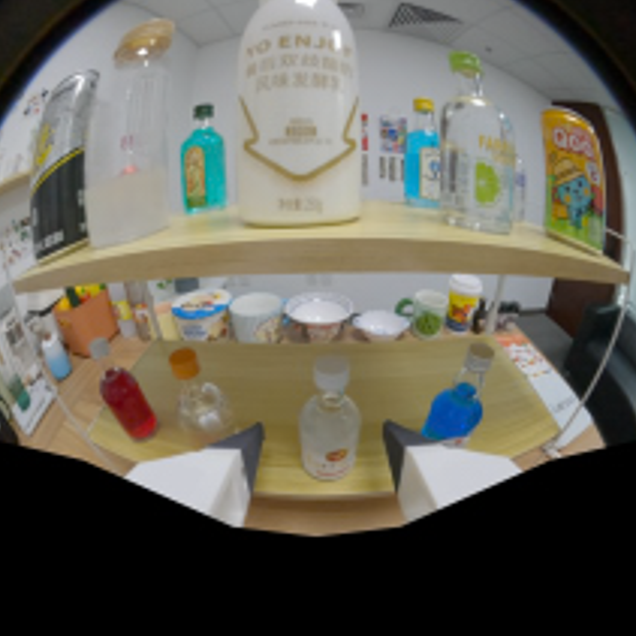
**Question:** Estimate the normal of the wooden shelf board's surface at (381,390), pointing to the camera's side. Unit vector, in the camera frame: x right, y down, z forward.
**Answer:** (-0.02, -0.88, -0.48)

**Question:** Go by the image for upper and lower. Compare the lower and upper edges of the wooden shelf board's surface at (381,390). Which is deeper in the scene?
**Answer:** The upper edge.

